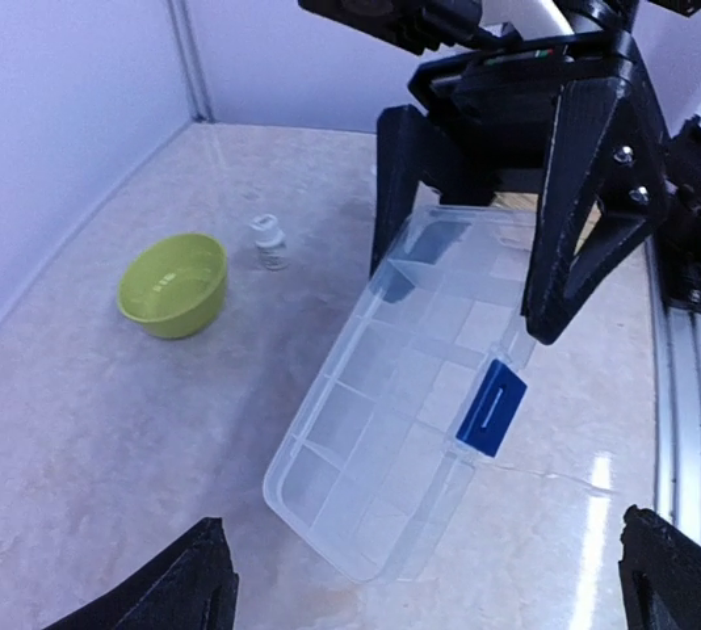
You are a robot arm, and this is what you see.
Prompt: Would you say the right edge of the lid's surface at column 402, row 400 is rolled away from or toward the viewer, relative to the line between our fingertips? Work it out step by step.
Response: Normal (right, down, forward): x=-0.61, y=-0.50, z=-0.61
Line between the fingertips: x=0.99, y=-0.02, z=-0.15
Result: toward

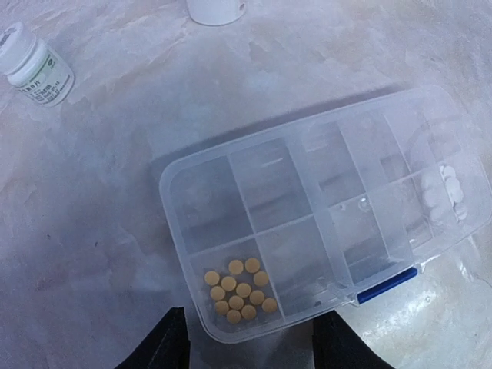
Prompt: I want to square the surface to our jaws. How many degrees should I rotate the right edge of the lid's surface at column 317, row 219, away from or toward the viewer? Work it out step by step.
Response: Normal (right, down, forward): x=-0.04, y=-0.23, z=-0.97
Line between the fingertips: x=1.00, y=-0.02, z=-0.01
Result: turn it 2° away from the viewer

